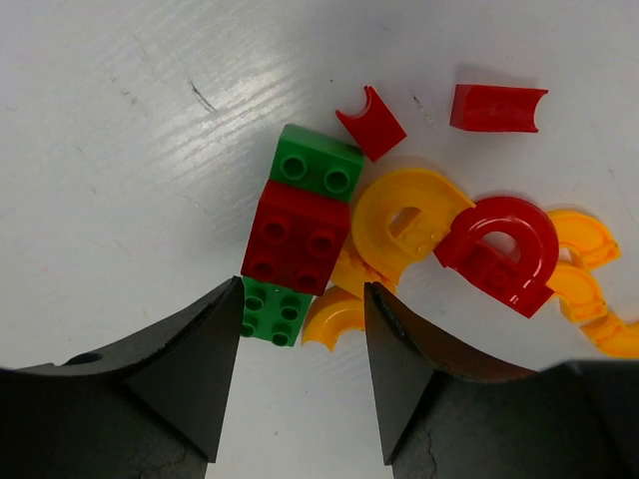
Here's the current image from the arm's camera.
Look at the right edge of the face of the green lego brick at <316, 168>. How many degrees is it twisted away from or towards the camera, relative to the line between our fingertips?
4° towards
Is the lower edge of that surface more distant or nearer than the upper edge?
more distant
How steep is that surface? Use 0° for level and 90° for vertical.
8°
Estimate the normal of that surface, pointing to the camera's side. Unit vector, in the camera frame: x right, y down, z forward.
(-0.07, 0.48, -0.87)
